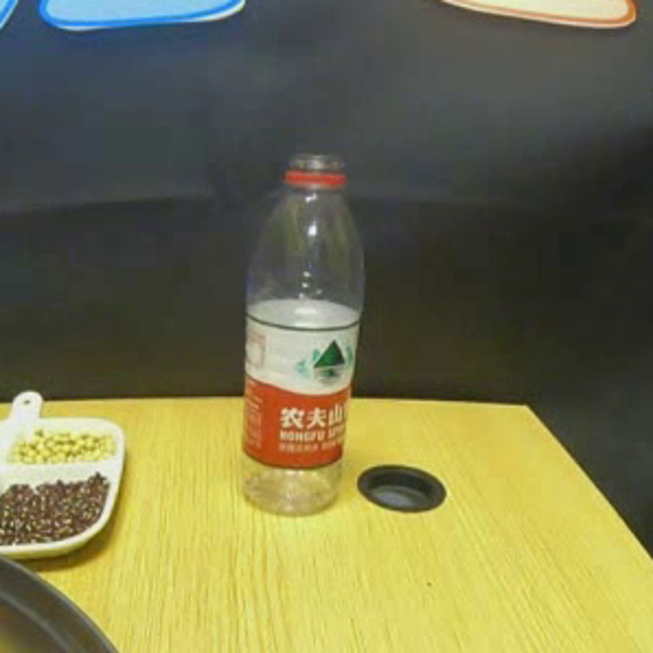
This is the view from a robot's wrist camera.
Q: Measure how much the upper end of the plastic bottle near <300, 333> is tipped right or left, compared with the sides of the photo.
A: 4° right.
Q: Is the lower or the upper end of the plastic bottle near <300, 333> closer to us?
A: The upper end.
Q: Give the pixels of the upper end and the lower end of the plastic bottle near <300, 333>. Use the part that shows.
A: <310, 154> and <287, 514>
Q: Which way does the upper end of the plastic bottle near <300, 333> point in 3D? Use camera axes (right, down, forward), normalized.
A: x=0.07, y=-0.99, z=-0.14
